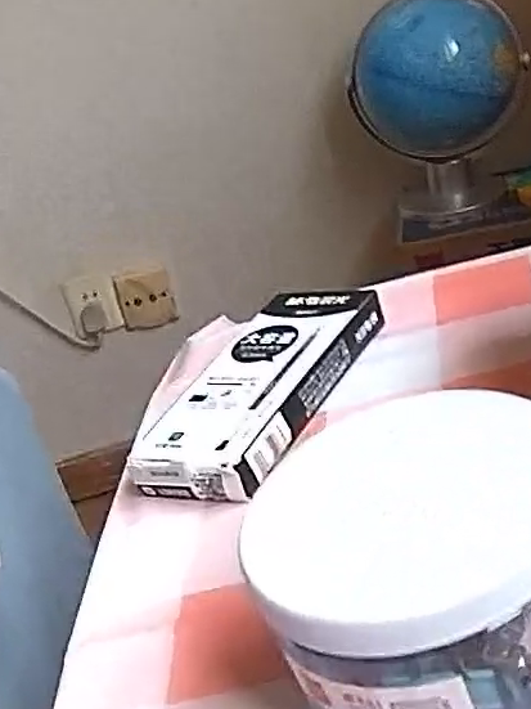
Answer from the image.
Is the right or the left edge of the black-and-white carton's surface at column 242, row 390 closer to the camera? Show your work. Normal (right, down, forward): (-0.29, -0.85, -0.43)
Result: The right edge
